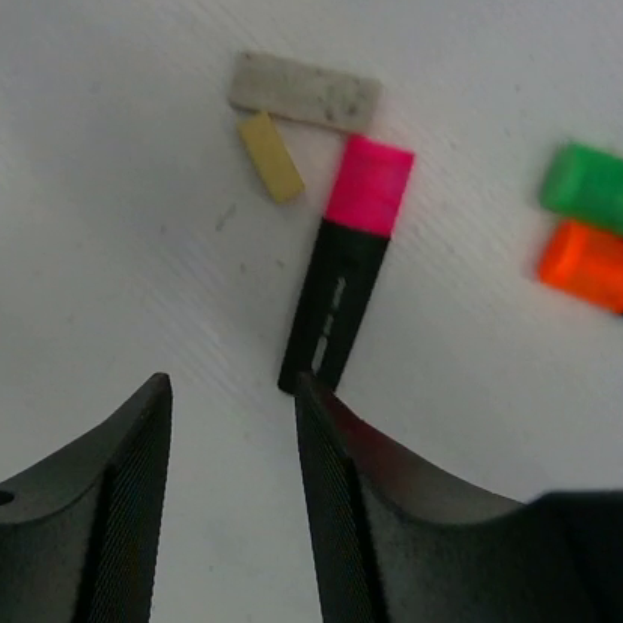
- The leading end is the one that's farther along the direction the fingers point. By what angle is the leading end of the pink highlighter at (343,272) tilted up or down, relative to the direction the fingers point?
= 56° up
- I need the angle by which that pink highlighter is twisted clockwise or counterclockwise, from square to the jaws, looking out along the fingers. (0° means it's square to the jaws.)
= 15° clockwise
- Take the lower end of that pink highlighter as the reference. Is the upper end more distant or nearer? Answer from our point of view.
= Nearer
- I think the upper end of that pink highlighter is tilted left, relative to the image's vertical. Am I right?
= No
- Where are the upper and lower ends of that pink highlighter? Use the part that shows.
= (380,141) and (308,399)
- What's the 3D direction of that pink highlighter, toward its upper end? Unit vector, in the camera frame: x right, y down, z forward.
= [0.25, -0.93, -0.26]
